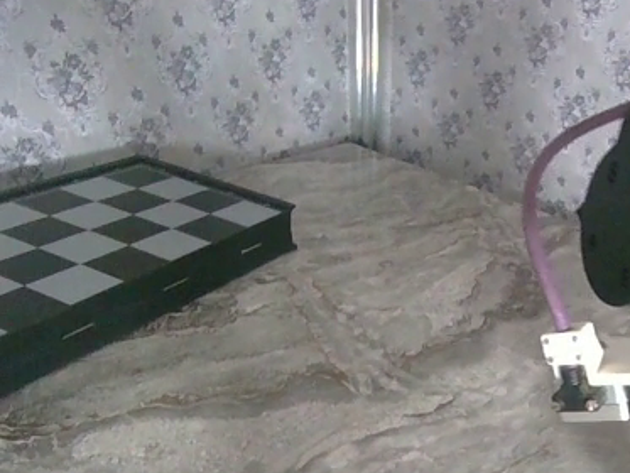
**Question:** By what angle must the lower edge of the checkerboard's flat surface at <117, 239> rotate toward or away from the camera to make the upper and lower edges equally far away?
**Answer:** Turn it away from the camera by 65°

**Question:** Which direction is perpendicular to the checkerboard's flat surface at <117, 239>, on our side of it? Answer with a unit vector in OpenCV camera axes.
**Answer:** (-0.01, -0.91, -0.42)

